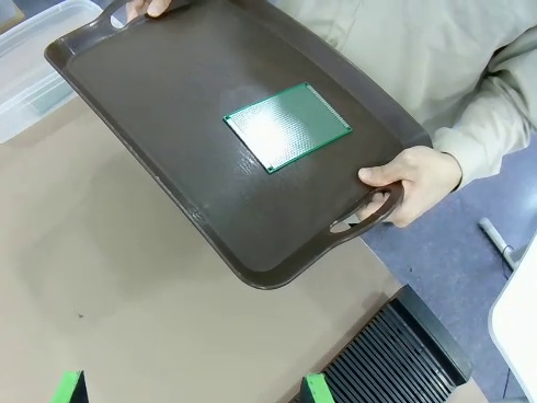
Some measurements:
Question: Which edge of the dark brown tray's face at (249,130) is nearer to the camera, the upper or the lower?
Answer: the lower edge

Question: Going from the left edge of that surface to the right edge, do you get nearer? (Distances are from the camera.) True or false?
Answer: false

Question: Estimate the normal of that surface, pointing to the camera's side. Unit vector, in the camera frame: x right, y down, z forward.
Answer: [0.21, -0.43, -0.88]

